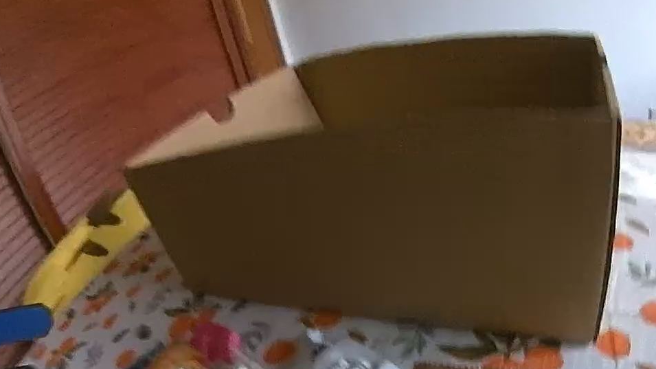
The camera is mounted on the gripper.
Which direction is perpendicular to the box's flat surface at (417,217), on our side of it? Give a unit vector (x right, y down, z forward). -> (-0.46, 0.52, -0.72)
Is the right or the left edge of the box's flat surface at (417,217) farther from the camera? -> the left edge
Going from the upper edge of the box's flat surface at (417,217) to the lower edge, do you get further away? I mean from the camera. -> yes
